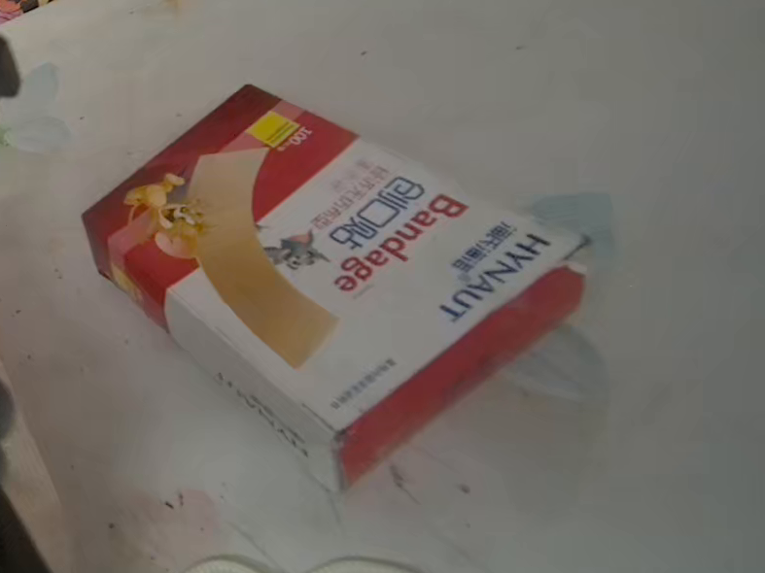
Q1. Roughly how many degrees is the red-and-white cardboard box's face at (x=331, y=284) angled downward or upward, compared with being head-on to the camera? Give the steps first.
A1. Normal (right, down, forward): [0.01, -0.53, -0.85]
Result: up by 32°

